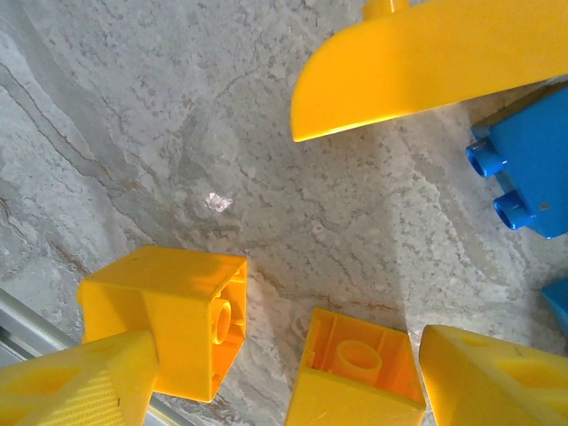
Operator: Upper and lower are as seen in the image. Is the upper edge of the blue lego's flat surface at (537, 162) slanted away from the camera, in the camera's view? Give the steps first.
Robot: Normal (right, down, forward): [-0.25, 0.26, -0.93]
Result: Nope
